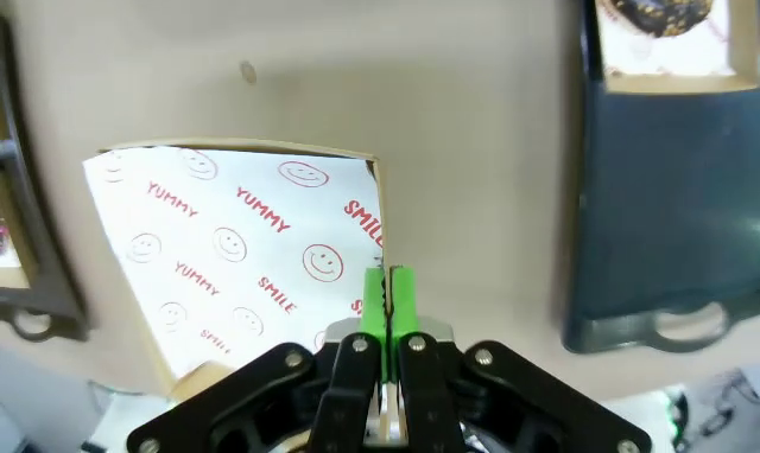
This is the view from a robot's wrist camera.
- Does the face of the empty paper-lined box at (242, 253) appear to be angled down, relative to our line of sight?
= yes
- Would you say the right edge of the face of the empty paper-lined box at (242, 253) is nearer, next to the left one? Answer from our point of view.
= yes
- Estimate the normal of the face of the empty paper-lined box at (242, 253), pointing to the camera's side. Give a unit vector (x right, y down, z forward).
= x=-0.17, y=0.45, z=-0.88
